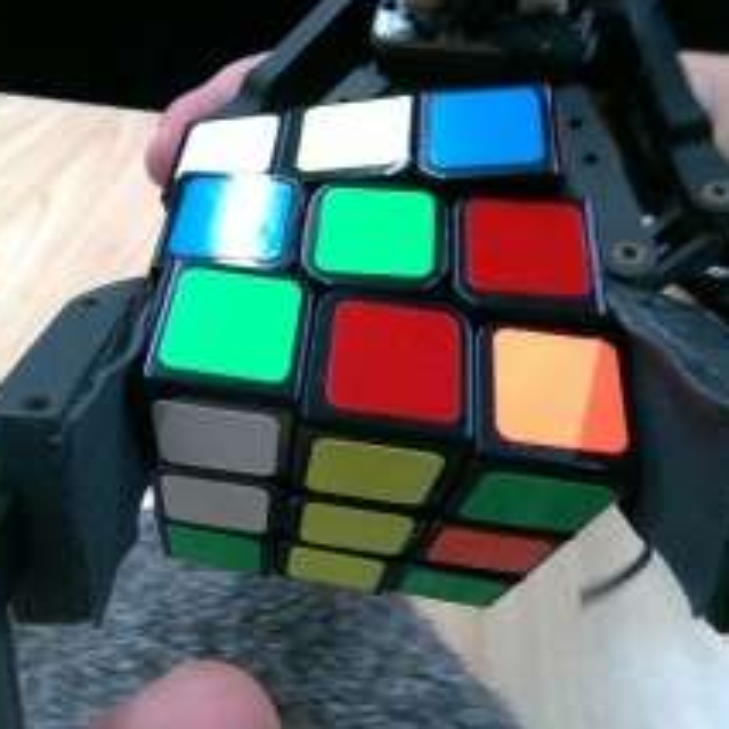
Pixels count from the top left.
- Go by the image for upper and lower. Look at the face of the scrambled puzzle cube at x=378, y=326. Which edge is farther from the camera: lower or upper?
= the upper edge
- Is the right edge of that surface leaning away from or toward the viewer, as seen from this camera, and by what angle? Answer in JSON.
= {"direction": "away", "degrees": 7}
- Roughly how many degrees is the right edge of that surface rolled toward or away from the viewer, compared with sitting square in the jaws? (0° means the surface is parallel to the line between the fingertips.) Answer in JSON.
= {"direction": "none", "degrees": 0}
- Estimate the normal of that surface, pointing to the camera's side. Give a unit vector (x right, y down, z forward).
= (0.09, -0.49, -0.87)
